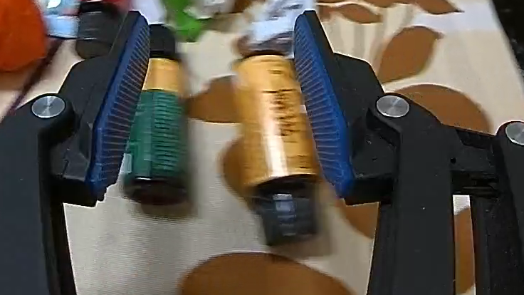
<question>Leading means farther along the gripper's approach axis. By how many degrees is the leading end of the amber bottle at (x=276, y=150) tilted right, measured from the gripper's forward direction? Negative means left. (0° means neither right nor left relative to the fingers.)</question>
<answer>-7</answer>
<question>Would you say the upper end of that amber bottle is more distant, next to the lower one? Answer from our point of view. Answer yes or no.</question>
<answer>Yes.</answer>
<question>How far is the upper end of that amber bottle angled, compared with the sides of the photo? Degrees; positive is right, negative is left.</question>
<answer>-10</answer>
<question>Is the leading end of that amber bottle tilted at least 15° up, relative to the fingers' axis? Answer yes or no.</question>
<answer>Yes.</answer>
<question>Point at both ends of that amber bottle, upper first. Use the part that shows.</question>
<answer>(x=260, y=53) and (x=292, y=245)</answer>
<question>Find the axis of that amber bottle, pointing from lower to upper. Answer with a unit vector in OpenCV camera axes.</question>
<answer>x=-0.15, y=-0.95, z=0.27</answer>
